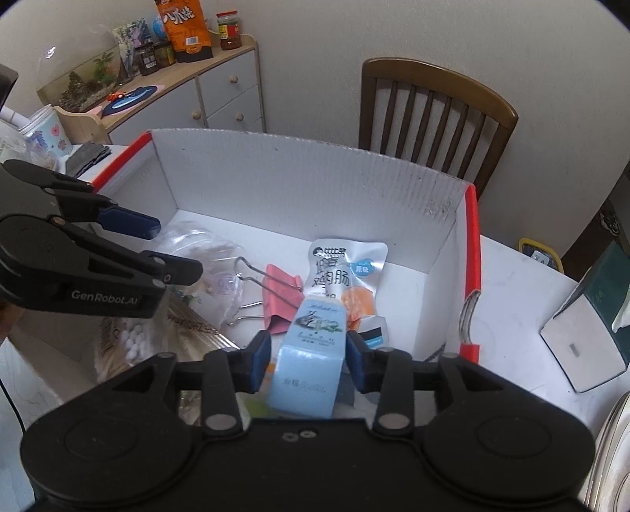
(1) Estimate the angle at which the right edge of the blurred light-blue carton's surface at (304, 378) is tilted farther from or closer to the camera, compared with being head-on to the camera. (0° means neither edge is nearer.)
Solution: 5° closer
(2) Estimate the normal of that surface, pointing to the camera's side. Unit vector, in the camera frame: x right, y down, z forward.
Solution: x=-0.06, y=-0.34, z=-0.94
